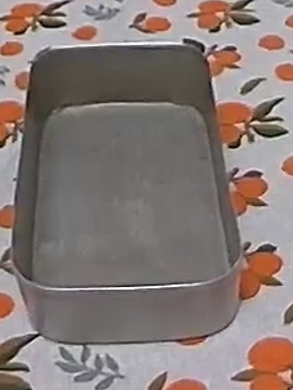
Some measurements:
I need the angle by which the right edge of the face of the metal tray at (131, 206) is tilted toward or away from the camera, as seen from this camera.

4 degrees toward

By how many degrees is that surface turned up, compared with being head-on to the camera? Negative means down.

41

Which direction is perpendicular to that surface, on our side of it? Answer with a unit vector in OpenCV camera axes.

x=-0.04, y=-0.67, z=-0.74

